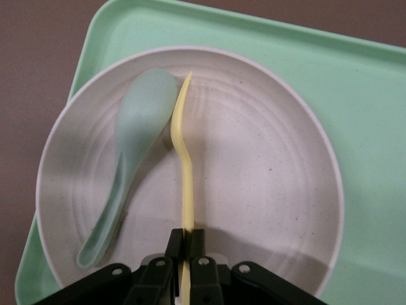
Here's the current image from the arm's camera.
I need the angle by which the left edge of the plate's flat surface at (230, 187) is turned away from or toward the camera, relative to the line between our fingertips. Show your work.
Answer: Normal (right, down, forward): (-0.15, 0.01, -0.99)
Line between the fingertips: (1.00, -0.01, 0.00)
Result: 9 degrees away
